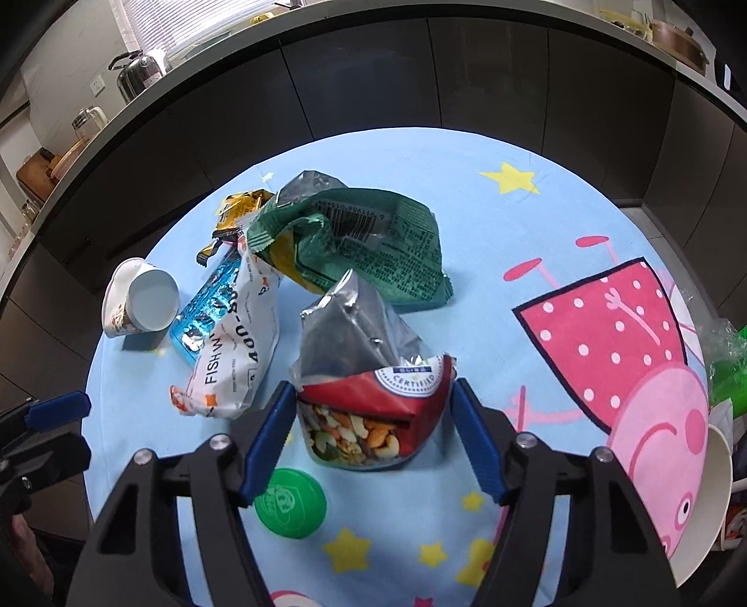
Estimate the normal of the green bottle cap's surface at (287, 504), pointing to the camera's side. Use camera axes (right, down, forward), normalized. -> x=-0.18, y=-0.54, z=-0.82
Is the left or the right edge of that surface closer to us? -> Right.
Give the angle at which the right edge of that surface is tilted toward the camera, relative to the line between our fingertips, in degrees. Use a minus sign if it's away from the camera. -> 10
